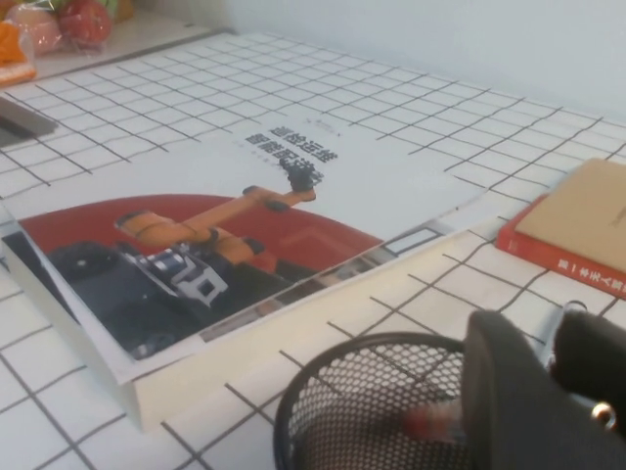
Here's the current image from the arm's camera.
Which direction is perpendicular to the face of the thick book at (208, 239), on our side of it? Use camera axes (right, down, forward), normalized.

(0.01, -0.84, -0.54)

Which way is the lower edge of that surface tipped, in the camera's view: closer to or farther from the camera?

Closer

